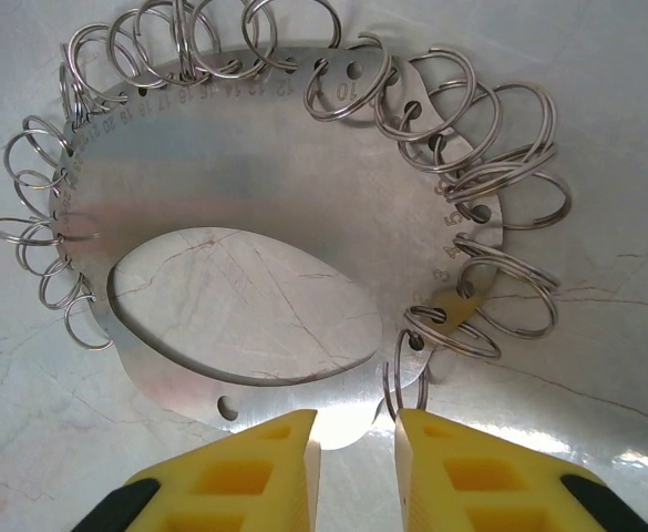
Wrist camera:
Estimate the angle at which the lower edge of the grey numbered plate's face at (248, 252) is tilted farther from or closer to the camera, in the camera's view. 12 deg farther from the camera.
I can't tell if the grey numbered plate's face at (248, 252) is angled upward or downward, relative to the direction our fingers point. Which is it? Upward.
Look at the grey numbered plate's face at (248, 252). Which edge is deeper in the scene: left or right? The left edge.
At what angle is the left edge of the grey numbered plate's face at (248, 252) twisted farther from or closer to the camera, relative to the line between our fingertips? 27 deg farther from the camera.
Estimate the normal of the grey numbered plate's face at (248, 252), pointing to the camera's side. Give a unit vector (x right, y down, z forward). [-0.51, 0.19, -0.84]
